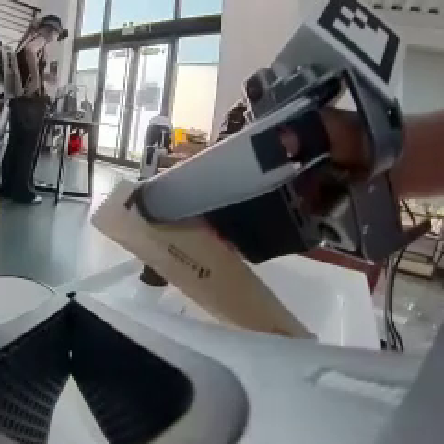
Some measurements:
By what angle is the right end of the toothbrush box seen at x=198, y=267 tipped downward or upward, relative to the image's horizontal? 33° down
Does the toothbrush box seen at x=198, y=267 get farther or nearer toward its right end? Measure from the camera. Farther
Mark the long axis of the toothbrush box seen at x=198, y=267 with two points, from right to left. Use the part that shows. x=309, y=338 and x=101, y=202
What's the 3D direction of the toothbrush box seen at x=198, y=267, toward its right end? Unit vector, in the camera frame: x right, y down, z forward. [0.75, 0.52, 0.40]
